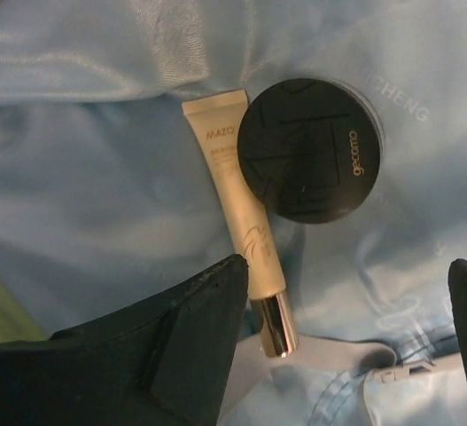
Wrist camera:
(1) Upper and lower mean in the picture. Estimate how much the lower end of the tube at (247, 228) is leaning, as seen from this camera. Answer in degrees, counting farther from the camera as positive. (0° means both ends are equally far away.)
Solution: 0
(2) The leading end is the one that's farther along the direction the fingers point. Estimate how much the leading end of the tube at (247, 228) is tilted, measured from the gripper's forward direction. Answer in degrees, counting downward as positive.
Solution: -43
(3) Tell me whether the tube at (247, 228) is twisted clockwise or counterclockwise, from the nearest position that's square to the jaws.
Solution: CCW
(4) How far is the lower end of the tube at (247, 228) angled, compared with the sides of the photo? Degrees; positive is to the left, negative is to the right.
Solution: -19
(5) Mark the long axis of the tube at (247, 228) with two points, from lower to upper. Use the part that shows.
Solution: (291, 354) and (202, 97)
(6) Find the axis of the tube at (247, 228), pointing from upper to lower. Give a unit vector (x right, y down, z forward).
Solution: (0.31, 0.95, -0.05)
